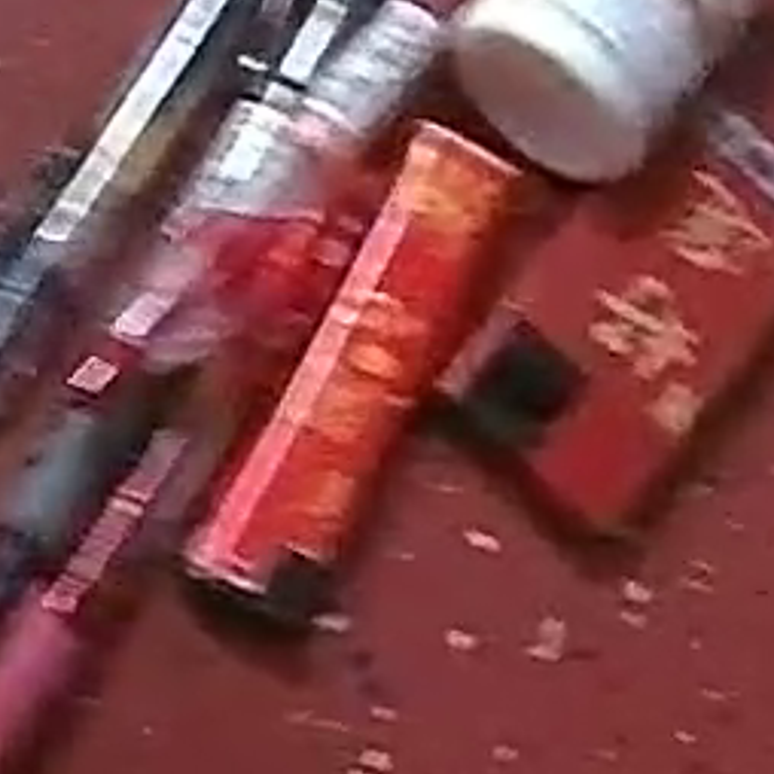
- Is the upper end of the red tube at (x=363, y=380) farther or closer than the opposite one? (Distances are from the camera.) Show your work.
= Ends: upper (x=484, y=146); lower (x=235, y=611)
Axis, lower to upper (right, down, forward): x=0.46, y=-0.84, z=0.29
Result: Farther
